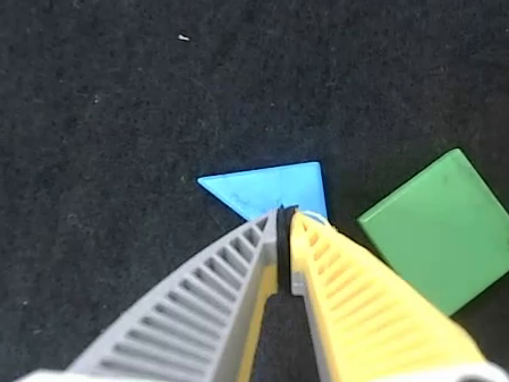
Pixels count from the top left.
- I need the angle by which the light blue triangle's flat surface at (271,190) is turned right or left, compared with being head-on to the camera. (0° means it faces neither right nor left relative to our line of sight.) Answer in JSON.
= {"direction": "left", "degrees": 10}
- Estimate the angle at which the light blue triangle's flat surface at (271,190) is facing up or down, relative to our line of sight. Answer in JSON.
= {"direction": "none", "degrees": 0}
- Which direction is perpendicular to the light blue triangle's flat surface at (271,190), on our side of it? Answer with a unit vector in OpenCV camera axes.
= [-0.20, 0.00, -0.98]
